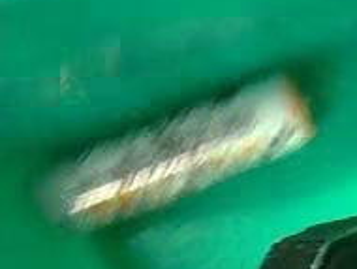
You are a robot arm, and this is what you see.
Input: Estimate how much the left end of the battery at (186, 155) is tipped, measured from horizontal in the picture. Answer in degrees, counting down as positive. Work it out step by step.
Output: Ends: left (48, 211); right (307, 106)
Result: 22
